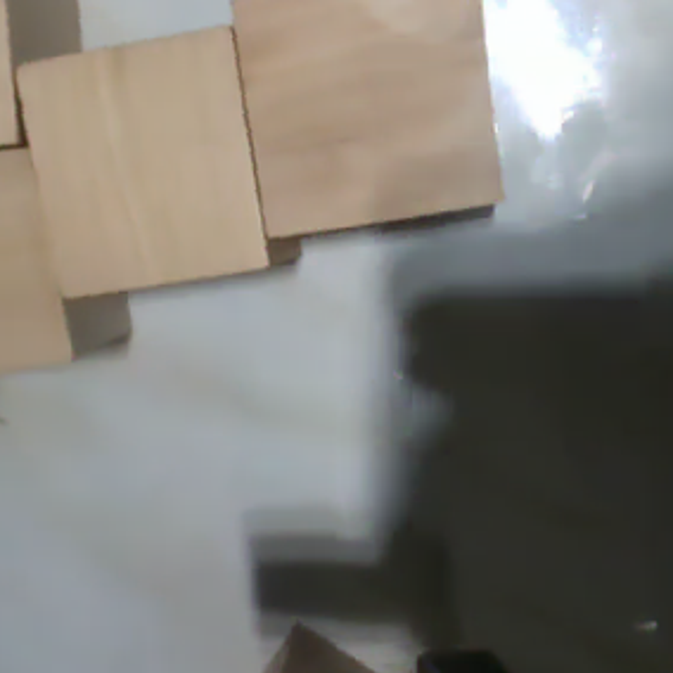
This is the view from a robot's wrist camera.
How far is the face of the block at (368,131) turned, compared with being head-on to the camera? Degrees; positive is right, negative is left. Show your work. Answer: Normal (right, down, forward): [-0.11, 0.13, -0.98]
Result: -5
